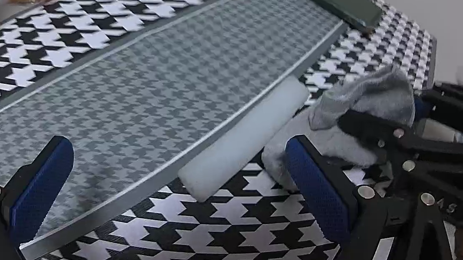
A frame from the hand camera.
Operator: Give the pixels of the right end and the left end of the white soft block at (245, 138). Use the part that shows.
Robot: (300, 82) and (186, 190)
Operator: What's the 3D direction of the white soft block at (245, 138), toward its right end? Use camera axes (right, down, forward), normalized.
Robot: [0.67, -0.59, 0.44]
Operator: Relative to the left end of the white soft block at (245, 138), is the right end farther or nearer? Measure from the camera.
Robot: farther
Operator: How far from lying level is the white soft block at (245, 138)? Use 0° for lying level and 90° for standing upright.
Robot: 1 degree
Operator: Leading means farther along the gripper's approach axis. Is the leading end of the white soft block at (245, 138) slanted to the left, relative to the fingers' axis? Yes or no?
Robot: no
